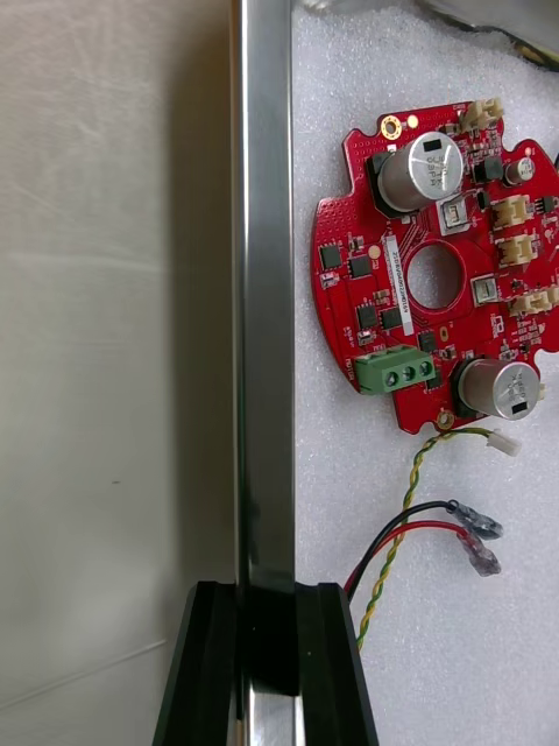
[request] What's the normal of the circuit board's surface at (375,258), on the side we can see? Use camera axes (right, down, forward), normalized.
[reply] (0.37, 0.06, -0.93)
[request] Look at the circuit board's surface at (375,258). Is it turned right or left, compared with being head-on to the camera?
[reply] Right
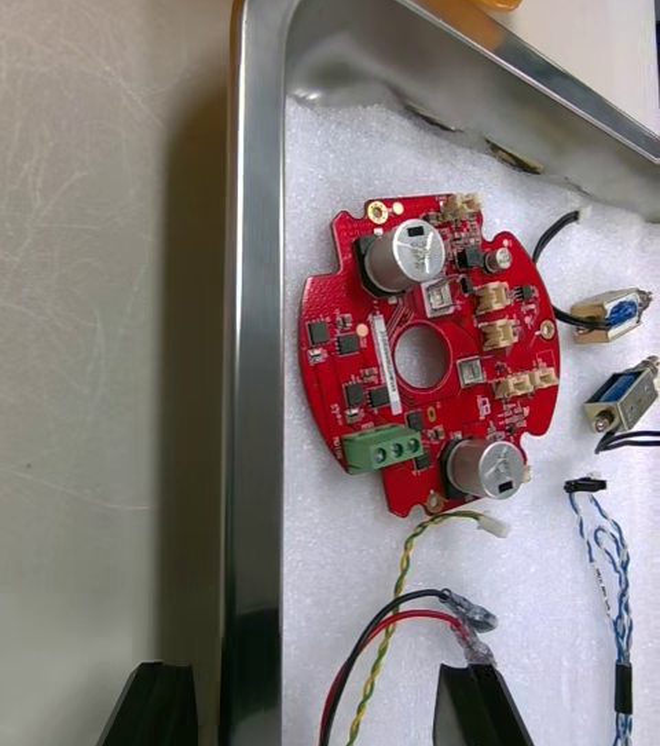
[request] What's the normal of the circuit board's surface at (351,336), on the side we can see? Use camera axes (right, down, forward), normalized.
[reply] (0.51, -0.09, -0.86)
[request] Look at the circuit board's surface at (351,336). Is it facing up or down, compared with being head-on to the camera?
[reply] Up
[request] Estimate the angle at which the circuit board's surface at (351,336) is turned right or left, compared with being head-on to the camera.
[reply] Right by 33°
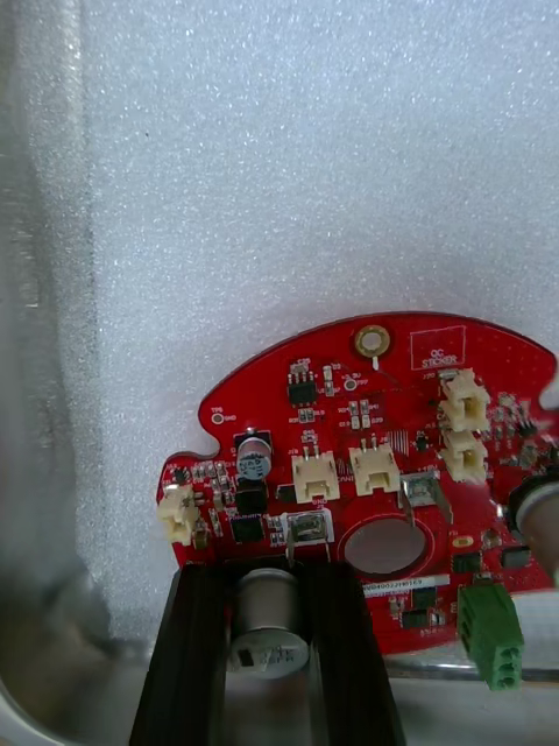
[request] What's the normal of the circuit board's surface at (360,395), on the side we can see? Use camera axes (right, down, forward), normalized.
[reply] (0.02, 0.42, -0.91)
